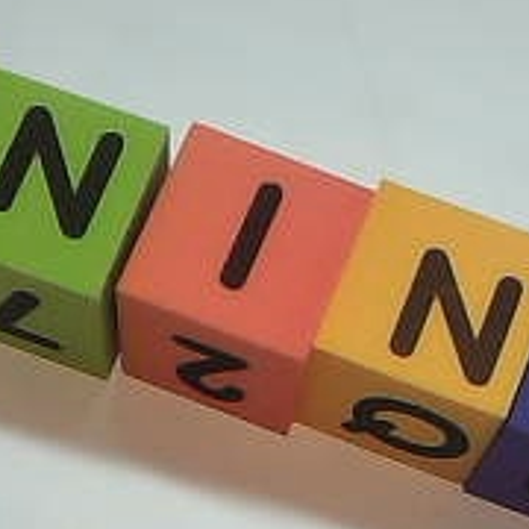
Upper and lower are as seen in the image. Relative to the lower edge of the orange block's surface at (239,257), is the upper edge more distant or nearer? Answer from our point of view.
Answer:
more distant
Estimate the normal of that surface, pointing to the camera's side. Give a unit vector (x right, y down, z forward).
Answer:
[0.08, -0.46, -0.88]
